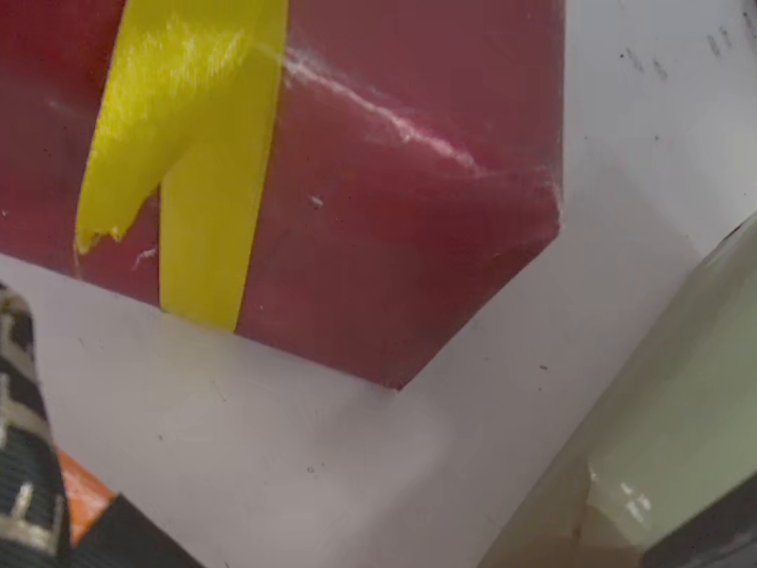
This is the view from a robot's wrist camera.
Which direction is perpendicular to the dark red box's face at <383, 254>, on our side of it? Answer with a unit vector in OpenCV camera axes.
(-0.07, 0.80, -0.59)

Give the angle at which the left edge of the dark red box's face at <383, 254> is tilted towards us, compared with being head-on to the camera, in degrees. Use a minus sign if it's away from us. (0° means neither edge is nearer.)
-7

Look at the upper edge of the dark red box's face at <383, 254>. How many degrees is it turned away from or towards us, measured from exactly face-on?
52 degrees towards us

